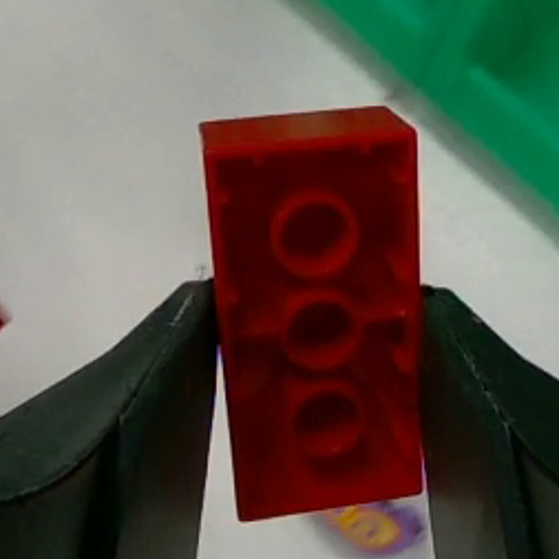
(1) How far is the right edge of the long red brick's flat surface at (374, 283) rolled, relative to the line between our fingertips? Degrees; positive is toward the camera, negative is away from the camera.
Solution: -6
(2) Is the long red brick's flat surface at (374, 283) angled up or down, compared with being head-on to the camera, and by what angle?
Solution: 21° down
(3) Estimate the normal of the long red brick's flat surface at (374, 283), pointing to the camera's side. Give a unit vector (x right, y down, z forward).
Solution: x=0.05, y=0.35, z=-0.94
